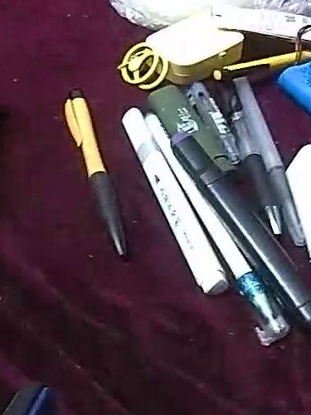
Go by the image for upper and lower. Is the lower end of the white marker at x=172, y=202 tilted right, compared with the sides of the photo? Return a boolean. true
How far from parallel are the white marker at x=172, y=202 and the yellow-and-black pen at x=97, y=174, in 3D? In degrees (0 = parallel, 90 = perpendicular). 2 degrees
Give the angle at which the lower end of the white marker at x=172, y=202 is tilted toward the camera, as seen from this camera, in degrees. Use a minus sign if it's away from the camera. 40
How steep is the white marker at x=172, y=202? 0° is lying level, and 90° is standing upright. 0 degrees
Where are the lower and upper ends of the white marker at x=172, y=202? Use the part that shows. x=219, y=293 and x=127, y=110
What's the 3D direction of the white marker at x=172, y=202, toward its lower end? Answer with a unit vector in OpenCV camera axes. x=0.34, y=0.71, z=-0.62
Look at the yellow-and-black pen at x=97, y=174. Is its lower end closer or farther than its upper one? closer
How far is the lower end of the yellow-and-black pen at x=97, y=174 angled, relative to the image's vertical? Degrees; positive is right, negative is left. 19
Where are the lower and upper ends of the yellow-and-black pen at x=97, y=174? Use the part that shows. x=126, y=258 and x=70, y=91
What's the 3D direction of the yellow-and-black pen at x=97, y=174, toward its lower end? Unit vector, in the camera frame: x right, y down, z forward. x=0.31, y=0.72, z=-0.62
